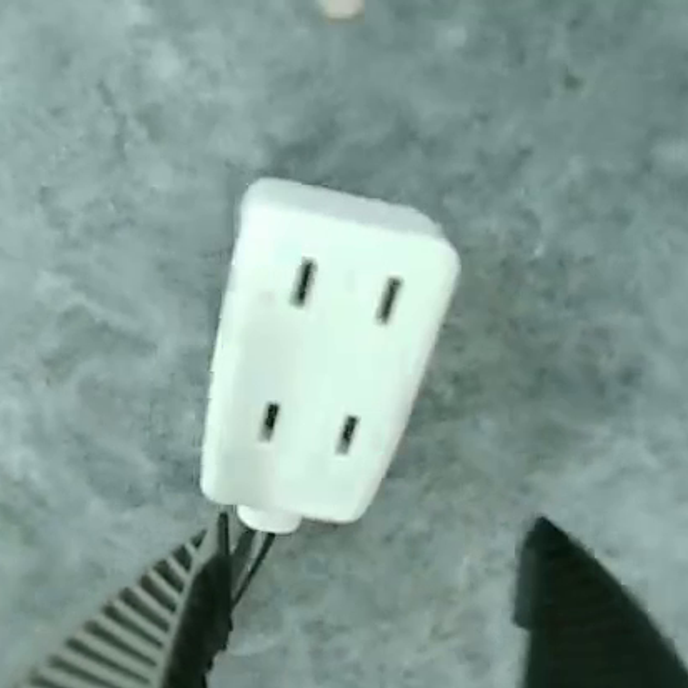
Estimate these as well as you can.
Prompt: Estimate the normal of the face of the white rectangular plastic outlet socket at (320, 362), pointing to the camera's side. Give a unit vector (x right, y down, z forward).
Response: [0.05, 0.37, -0.93]

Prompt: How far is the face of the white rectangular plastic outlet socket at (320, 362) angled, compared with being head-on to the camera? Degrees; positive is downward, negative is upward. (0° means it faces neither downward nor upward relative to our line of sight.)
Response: 23

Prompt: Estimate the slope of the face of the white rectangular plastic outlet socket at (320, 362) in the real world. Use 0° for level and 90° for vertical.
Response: 6 deg

